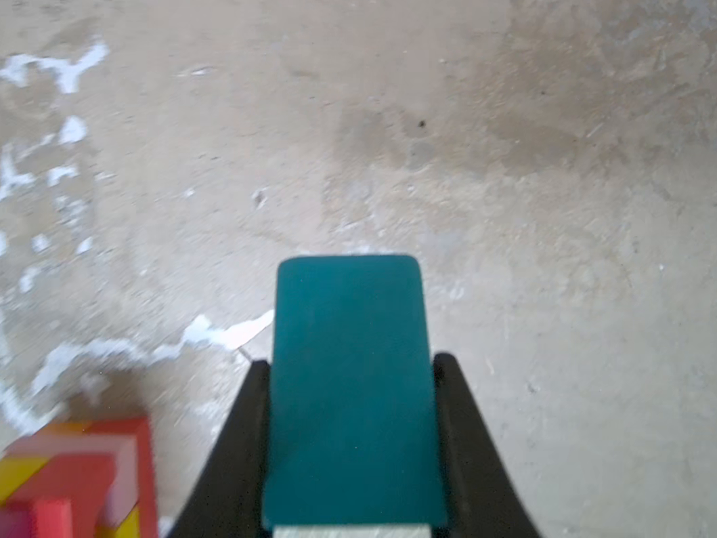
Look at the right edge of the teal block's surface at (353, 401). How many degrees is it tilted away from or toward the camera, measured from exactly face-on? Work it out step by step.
Normal (right, down, forward): (0.06, -0.33, -0.94)
Result: 3 degrees away
